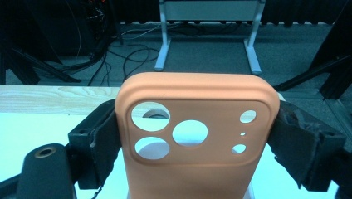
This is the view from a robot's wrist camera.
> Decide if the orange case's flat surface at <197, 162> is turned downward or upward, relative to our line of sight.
down
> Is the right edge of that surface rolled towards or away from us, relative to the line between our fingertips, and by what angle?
1° away
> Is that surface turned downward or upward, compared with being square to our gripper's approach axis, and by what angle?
8° down
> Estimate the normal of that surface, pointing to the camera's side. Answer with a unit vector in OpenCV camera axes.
(0.02, 0.45, -0.89)
